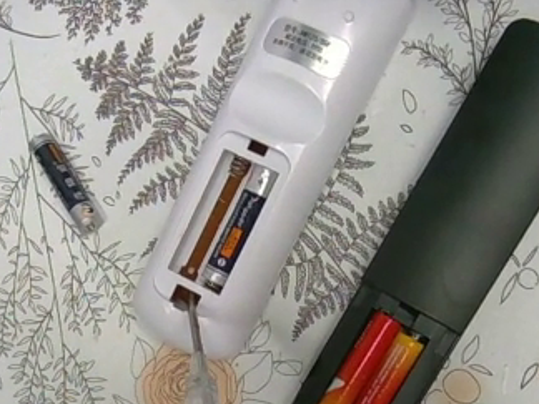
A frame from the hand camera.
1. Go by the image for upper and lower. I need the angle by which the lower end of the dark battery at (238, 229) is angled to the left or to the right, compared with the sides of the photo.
26° left.
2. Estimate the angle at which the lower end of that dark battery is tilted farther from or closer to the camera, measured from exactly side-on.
5° closer.
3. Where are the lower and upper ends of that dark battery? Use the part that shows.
(209, 288) and (267, 168)
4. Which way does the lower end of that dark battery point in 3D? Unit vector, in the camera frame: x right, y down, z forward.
x=-0.44, y=0.89, z=-0.14
